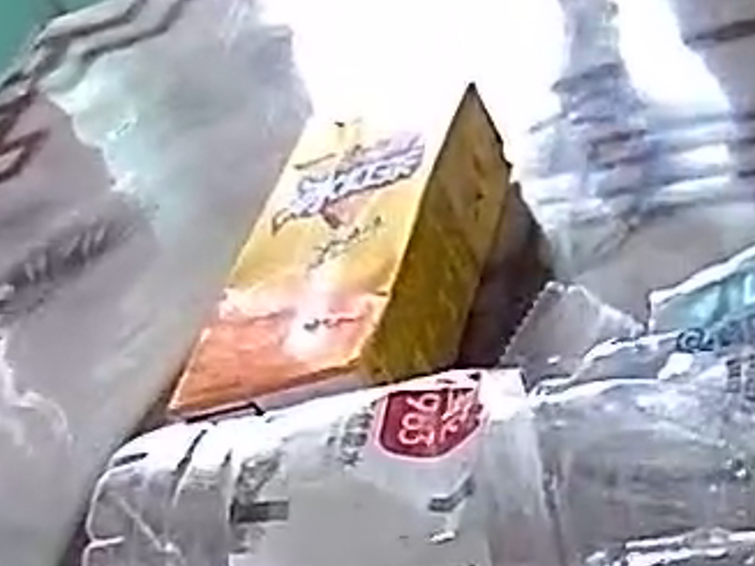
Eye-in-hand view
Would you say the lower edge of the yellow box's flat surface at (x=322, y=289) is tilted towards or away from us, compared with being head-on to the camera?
towards
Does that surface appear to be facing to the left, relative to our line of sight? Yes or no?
yes
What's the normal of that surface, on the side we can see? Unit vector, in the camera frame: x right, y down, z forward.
(-0.42, -0.76, -0.50)
